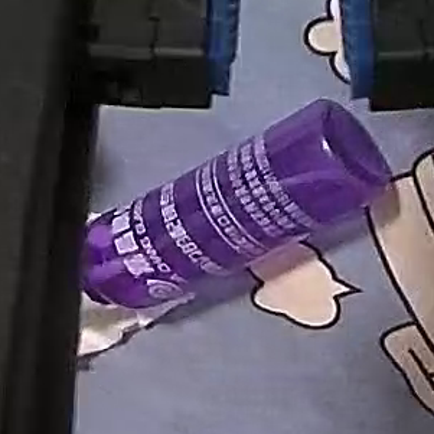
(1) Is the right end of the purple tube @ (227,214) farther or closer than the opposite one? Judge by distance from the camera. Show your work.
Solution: Ends: right (369,135); left (78,280)
Axis, left to right (right, down, forward): x=0.78, y=-0.44, z=-0.44
Result: Closer.
